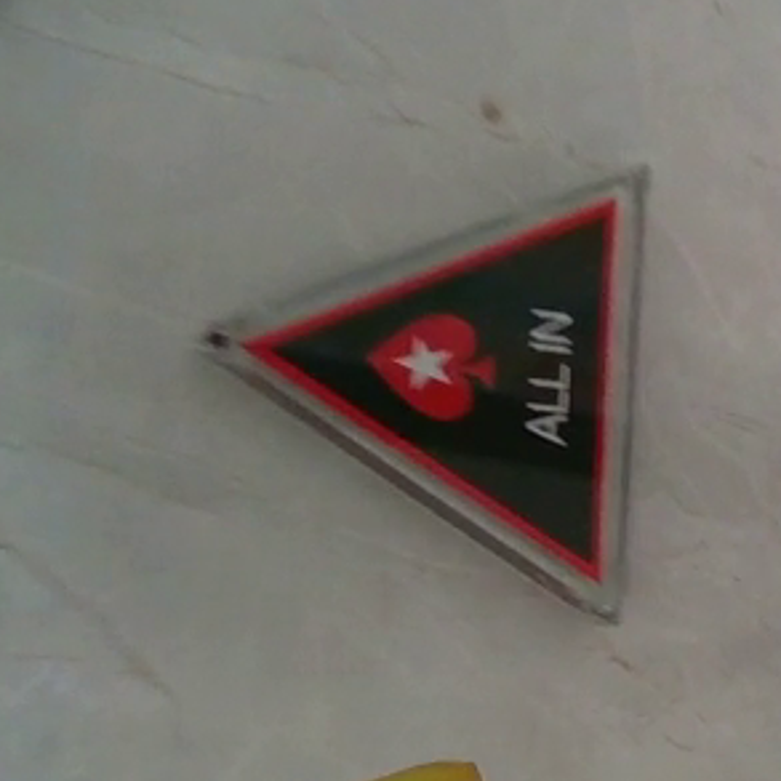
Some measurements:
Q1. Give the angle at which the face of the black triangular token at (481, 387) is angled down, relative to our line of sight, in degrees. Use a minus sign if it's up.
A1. -11

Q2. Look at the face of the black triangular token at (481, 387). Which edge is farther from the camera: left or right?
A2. Right

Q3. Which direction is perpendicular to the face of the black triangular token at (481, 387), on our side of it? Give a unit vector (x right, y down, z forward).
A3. (0.10, -0.19, -0.98)

